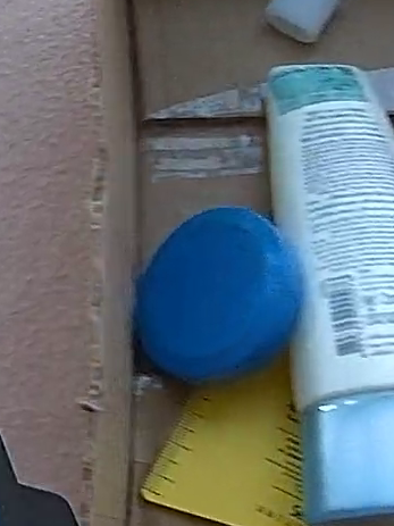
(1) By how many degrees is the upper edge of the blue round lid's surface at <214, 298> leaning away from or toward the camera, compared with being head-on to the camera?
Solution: Away by 22 deg
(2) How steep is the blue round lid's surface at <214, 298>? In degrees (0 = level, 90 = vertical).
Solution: 26 deg
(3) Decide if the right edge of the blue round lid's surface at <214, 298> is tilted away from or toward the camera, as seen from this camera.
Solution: Toward
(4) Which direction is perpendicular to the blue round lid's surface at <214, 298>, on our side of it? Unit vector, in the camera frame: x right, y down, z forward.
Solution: x=-0.42, y=-0.38, z=-0.83
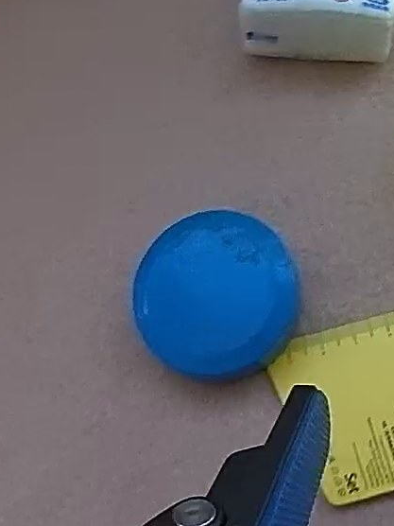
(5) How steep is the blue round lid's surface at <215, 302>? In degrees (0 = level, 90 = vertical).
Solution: 1 deg
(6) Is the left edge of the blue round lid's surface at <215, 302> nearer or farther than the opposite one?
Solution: Farther
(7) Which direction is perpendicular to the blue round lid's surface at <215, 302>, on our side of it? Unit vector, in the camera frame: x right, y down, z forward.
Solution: x=-0.28, y=-0.35, z=-0.90
